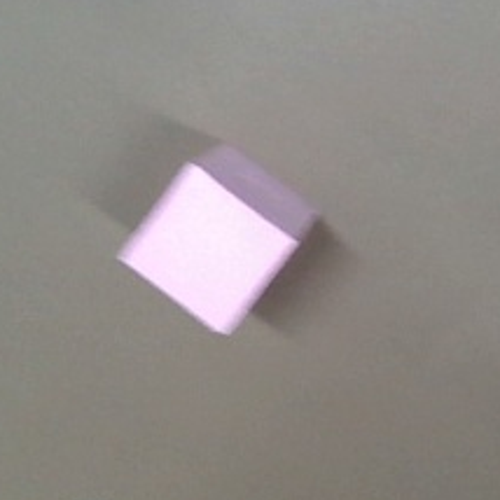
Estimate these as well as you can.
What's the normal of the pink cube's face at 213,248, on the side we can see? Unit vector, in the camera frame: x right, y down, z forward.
x=-0.23, y=0.24, z=-0.94

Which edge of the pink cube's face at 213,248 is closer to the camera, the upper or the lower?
The upper edge

